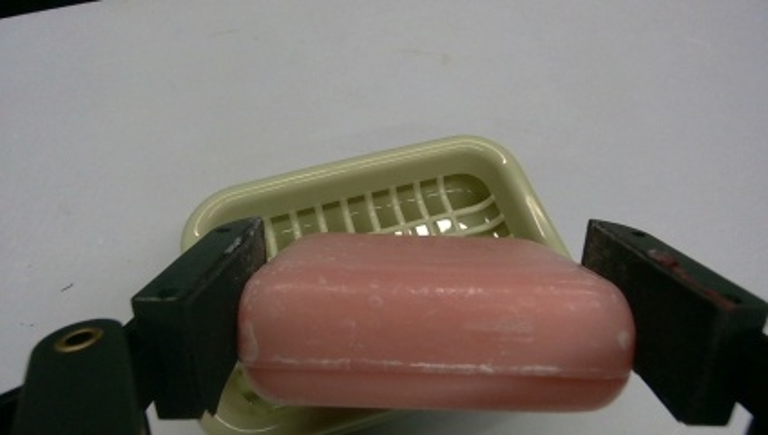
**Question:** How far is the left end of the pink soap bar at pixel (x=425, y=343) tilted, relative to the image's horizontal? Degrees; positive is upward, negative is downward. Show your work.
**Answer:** Ends: left (x=235, y=338); right (x=636, y=347)
Result: 1

